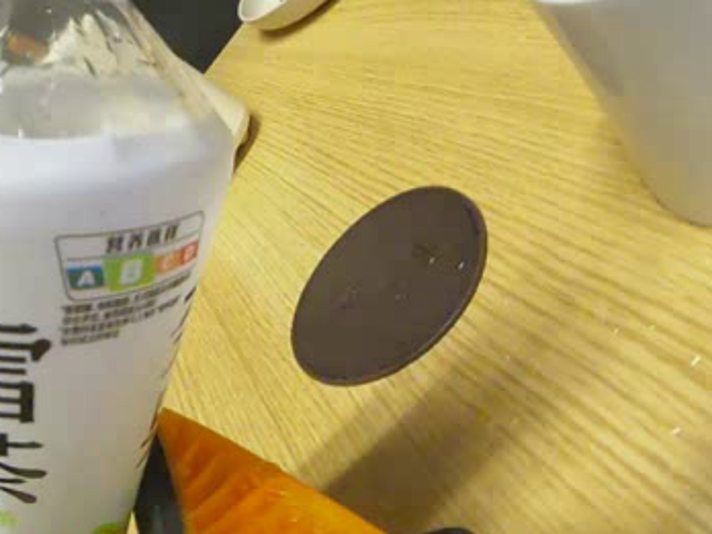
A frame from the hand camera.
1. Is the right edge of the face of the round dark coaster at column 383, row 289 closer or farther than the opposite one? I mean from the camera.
Closer
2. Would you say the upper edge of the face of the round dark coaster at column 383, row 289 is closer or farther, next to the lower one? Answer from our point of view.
Farther
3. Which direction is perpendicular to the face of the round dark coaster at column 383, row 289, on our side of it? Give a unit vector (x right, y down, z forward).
x=-0.66, y=-0.50, z=-0.57
